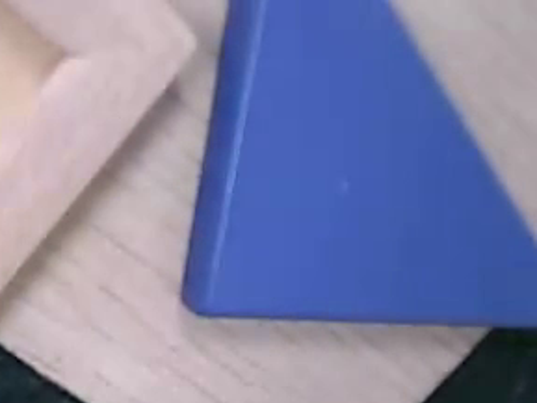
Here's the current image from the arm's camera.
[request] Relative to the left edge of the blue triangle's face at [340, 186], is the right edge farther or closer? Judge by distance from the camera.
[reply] Farther
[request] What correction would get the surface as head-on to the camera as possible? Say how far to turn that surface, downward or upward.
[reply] Turn it upward by 8°
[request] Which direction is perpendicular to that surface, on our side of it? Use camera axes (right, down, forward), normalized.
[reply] (0.34, 0.13, -0.93)
